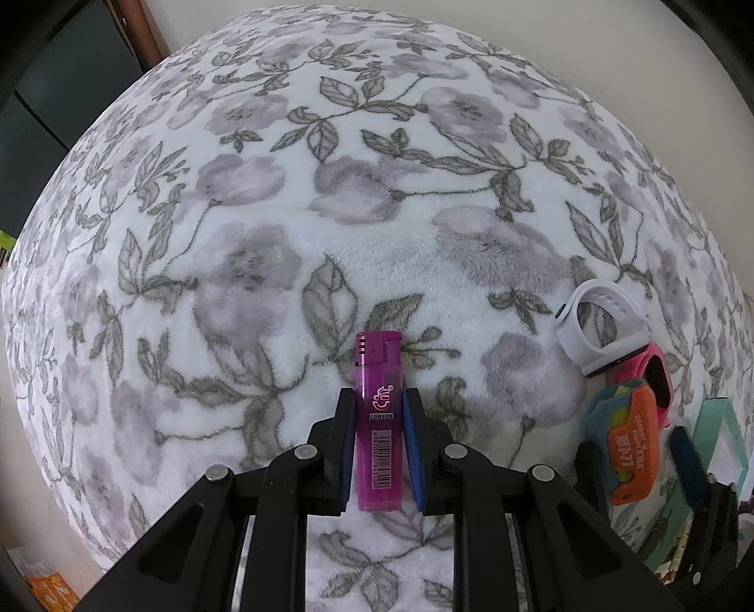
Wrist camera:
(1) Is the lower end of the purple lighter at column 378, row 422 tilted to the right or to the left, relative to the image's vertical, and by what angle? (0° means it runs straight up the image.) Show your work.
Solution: Ends: lower column 379, row 511; upper column 377, row 331
Result: 0 degrees
